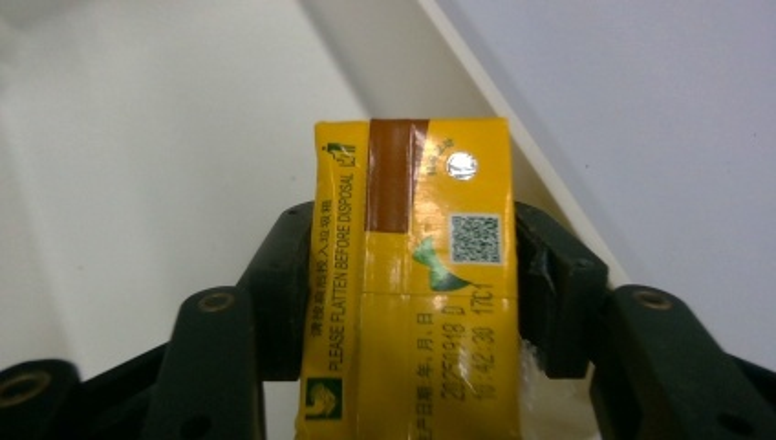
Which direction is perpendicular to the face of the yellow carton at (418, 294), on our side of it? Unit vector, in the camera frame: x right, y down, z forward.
[-0.06, -0.23, -0.97]
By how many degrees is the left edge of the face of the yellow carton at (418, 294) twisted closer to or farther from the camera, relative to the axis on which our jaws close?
4° farther from the camera.
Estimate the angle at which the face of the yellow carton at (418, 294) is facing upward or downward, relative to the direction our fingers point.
32° upward.
